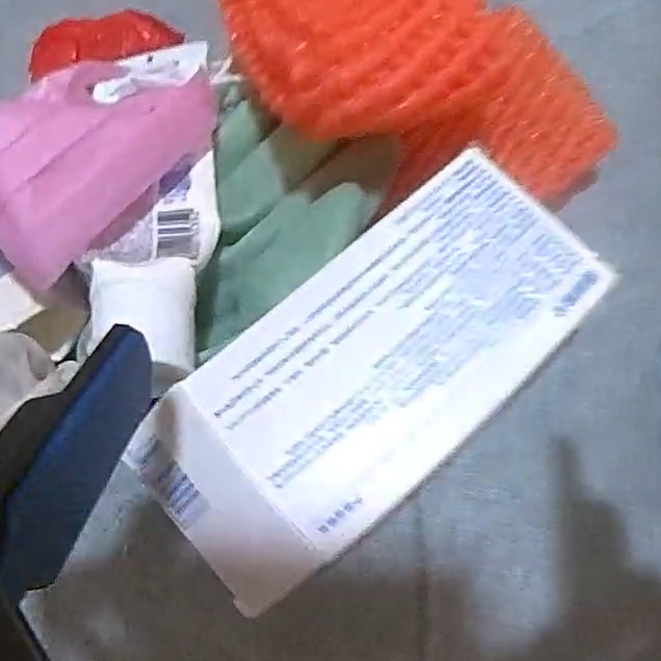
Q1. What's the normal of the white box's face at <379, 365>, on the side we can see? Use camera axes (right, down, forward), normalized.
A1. x=-0.05, y=-0.28, z=-0.96

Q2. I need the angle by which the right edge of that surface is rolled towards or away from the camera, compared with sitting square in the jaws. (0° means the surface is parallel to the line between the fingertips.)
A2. Away by 3 degrees.

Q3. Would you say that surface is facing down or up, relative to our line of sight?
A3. Up.

